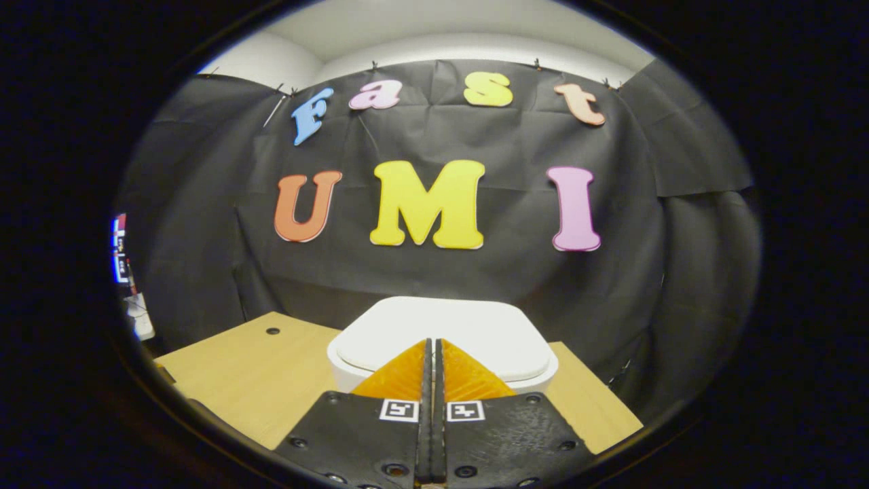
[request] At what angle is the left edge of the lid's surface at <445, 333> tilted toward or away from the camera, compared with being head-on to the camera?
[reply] 6° toward
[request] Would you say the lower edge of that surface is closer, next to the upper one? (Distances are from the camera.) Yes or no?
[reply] Yes
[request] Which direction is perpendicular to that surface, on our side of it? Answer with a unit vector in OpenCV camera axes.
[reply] x=0.04, y=-1.00, z=-0.07
